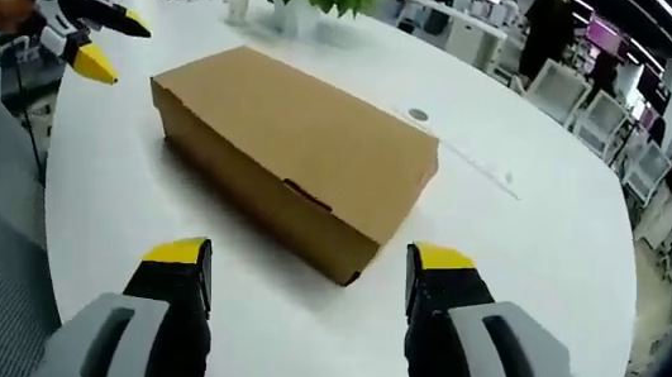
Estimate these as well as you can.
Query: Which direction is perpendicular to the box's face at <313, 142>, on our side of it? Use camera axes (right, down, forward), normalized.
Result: x=0.22, y=-0.64, z=-0.73
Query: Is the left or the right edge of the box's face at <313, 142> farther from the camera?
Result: right
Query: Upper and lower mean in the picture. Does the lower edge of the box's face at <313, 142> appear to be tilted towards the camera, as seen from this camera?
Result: yep
